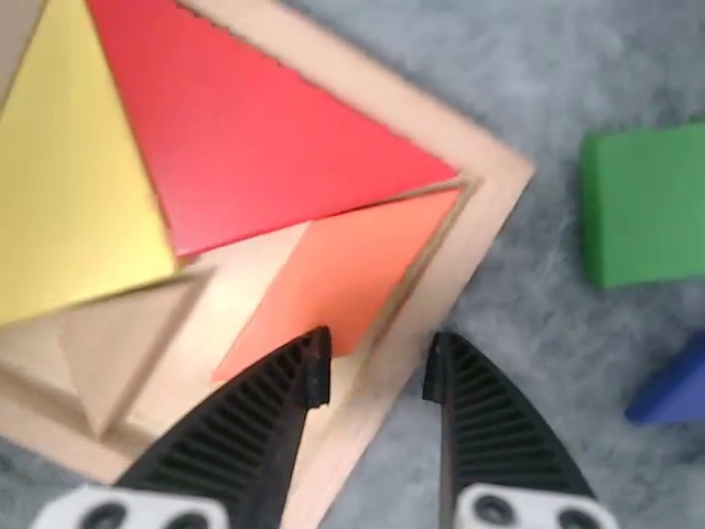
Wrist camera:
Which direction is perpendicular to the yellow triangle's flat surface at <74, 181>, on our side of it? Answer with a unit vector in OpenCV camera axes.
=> (0.00, 0.19, -0.98)
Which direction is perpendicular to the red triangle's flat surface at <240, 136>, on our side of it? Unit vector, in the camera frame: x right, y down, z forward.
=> (0.00, 0.19, -0.98)
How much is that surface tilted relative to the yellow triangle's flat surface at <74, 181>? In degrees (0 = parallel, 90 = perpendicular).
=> 0°
